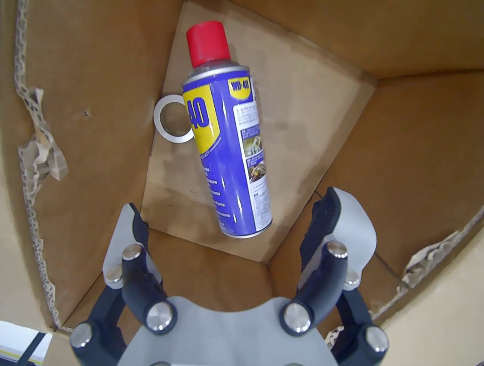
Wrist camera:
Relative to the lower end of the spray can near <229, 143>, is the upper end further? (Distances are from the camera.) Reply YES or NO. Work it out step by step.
Ends: upper <206, 22>; lower <246, 238>
Axis, lower to upper (right, down, forward): [-0.16, -0.93, -0.34]
Result: NO

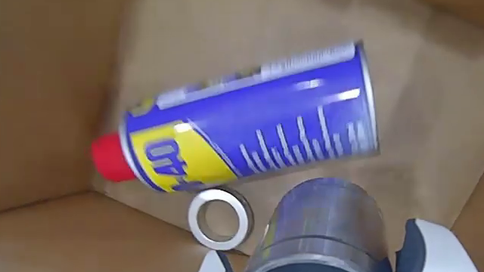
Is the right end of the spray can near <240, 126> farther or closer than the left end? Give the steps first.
Ends: right <373, 94>; left <94, 164>
Axis, left to right (right, down, forward): [0.91, -0.25, -0.32]
Result: closer

